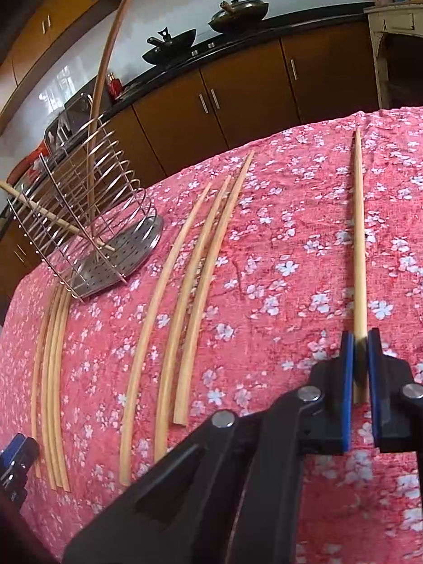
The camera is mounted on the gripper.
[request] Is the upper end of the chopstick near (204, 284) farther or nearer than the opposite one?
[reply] farther
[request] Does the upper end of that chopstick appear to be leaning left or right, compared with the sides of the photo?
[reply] right
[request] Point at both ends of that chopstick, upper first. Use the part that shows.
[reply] (253, 150) and (180, 424)
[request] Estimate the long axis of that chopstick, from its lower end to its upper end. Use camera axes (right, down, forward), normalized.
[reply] [0.23, -0.81, 0.54]
